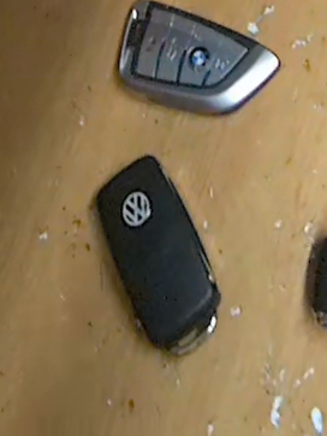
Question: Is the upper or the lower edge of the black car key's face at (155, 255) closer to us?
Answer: The lower edge

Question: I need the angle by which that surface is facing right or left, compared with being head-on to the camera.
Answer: Left by 19°

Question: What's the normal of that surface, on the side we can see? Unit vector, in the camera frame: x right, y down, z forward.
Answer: x=-0.30, y=-0.23, z=-0.92

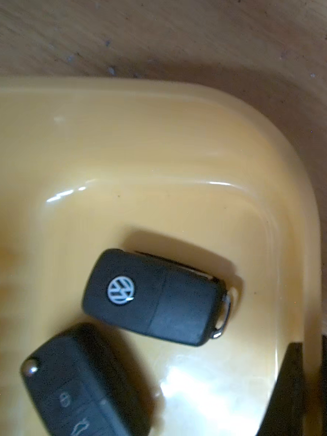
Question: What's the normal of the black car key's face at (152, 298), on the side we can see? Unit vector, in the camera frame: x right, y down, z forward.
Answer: x=-0.42, y=-0.03, z=-0.91

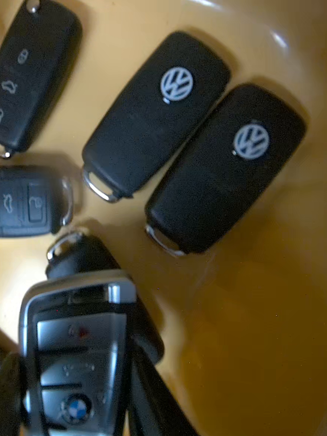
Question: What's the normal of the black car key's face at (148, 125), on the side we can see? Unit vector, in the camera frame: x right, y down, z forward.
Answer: x=0.15, y=0.08, z=-0.99

